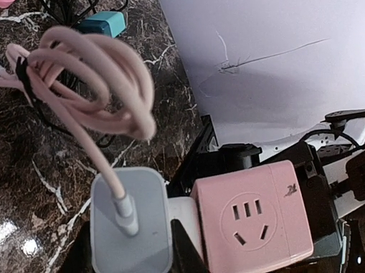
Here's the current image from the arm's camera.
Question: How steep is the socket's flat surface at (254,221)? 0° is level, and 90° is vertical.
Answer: 63°

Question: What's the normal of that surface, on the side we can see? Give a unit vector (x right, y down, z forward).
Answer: x=0.03, y=-0.43, z=-0.90

